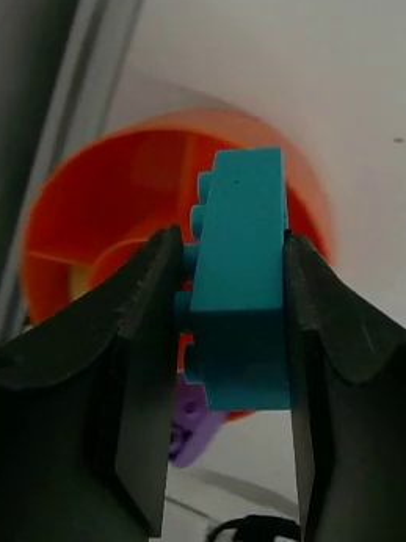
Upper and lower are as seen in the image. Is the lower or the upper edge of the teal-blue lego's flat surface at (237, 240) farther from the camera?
upper
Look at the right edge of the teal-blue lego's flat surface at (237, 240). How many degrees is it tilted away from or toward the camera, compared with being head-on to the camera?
8° toward
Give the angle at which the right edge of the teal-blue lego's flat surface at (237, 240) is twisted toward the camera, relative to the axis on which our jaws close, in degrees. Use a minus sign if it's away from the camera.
3
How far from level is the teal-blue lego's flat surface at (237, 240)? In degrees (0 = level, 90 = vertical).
71°
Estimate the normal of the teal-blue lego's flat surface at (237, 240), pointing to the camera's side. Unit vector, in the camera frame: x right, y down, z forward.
x=-0.12, y=-0.76, z=-0.64
